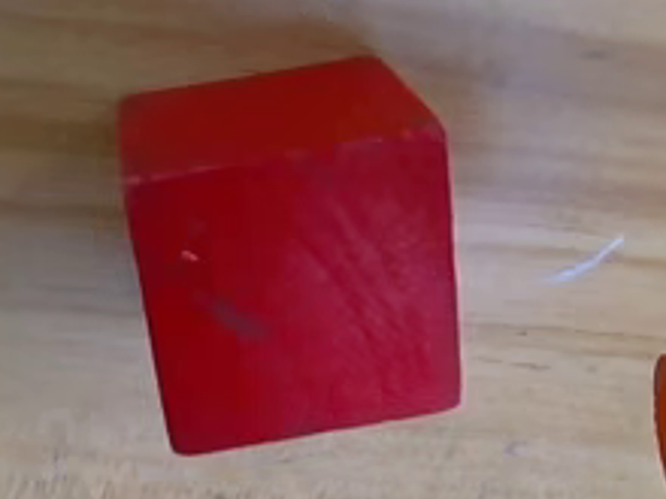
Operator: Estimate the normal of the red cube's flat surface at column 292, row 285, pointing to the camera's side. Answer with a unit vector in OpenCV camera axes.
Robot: [0.18, 0.36, -0.91]
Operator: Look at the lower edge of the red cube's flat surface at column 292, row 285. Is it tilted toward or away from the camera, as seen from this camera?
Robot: Away.
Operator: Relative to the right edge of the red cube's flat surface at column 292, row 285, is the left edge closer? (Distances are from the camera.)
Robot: Yes.
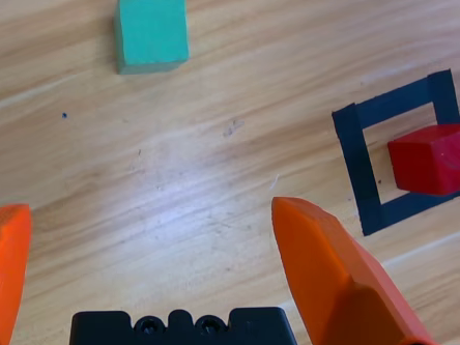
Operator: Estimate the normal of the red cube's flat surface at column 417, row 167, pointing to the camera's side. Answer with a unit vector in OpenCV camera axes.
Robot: [-0.89, 0.31, -0.33]
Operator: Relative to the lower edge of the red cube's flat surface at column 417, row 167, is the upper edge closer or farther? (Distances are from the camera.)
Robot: Closer.
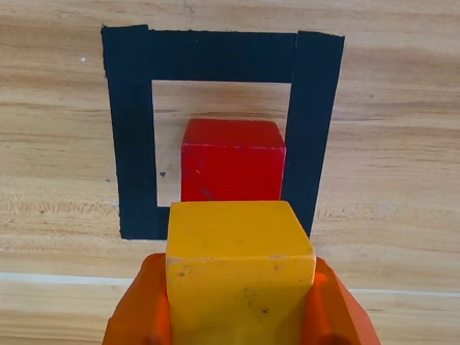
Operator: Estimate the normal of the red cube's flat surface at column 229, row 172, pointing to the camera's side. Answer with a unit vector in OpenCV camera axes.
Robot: [0.00, 0.34, -0.94]
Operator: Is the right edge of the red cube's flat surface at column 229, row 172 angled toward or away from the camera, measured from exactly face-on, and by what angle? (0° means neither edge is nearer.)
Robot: 0°.
